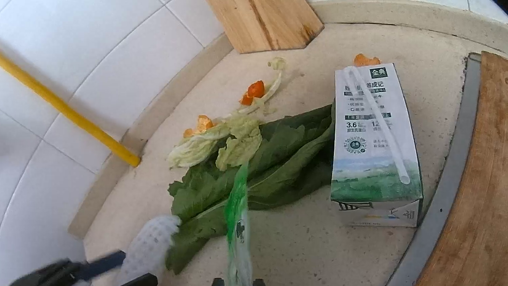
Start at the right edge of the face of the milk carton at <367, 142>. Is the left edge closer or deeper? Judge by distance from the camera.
deeper
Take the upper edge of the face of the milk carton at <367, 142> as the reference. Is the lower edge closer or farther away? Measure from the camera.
closer
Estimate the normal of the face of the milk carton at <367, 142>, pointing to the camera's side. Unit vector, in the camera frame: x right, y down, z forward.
x=-0.51, y=-0.62, z=-0.60
